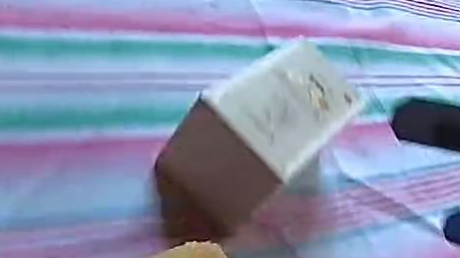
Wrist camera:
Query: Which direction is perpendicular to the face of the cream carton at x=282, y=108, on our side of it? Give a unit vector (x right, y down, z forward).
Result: x=0.49, y=-0.56, z=-0.67
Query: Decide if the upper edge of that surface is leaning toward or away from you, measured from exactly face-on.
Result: Away from me
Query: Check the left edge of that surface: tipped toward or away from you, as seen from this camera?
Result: Toward me
